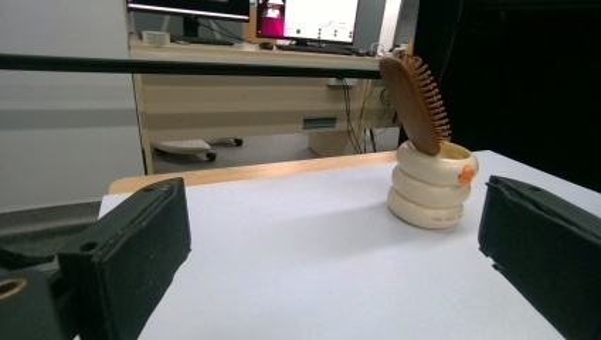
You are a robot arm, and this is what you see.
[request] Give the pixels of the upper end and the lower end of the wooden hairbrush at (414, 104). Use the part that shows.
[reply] (392, 53) and (435, 155)
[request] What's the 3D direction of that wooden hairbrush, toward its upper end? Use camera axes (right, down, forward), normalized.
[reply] [-0.49, -0.81, -0.33]
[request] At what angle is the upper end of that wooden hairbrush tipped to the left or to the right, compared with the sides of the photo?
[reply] 23 deg left.
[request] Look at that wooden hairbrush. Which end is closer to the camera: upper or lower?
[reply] Upper.
